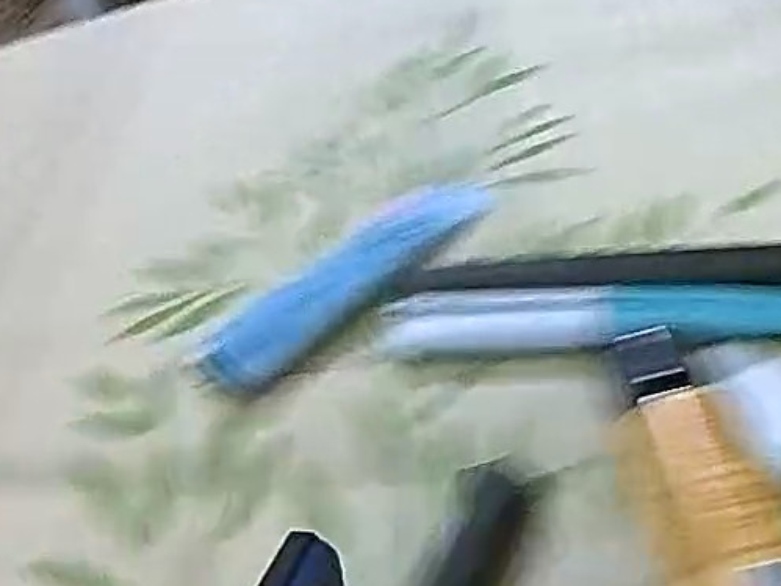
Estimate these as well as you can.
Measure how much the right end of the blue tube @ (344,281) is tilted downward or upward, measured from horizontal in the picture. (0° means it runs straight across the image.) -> Up by 37 degrees
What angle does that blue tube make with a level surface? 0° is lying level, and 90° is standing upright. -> 8 degrees
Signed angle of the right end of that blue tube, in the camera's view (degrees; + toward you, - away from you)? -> -34
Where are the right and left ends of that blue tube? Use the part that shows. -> (483,178) and (208,386)
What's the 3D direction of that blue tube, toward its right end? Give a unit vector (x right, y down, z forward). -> (0.65, -0.51, 0.57)
